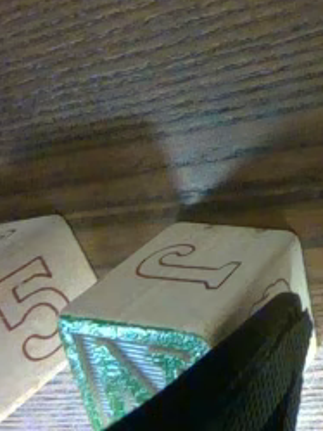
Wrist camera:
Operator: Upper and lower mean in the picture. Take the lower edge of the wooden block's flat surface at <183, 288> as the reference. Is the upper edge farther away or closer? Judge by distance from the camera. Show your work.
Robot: Normal (right, down, forward): [-0.25, -0.88, -0.41]
Result: Farther away
